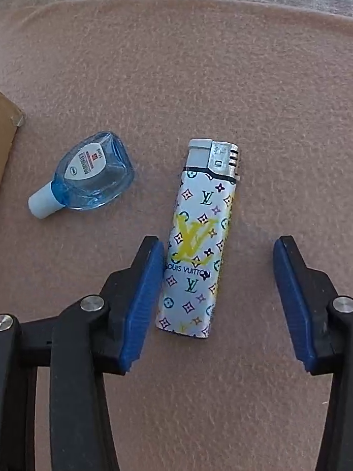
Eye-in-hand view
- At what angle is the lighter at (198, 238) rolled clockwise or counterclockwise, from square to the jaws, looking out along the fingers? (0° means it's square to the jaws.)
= Clockwise by 10°
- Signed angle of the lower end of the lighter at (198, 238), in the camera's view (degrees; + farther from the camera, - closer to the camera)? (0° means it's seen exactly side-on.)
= 1
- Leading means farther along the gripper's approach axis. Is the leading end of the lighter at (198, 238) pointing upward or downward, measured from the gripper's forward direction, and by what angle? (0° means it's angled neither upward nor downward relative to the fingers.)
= Upward by 62°
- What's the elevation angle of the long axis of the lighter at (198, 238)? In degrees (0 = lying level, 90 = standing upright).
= 4°
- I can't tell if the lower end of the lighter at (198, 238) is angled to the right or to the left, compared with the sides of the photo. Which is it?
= To the left
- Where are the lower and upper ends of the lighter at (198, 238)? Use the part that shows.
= (182, 336) and (215, 140)
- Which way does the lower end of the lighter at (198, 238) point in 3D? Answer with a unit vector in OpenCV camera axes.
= x=-0.17, y=0.99, z=0.02
